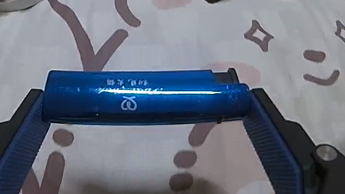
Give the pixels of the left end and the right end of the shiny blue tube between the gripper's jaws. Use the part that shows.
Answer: (43, 96) and (251, 97)
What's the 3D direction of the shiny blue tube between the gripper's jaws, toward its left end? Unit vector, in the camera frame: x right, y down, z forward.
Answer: (-0.99, 0.00, -0.12)
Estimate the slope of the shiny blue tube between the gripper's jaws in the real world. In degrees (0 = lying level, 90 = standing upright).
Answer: 1°.
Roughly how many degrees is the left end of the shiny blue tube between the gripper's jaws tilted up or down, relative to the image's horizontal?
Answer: 0°.
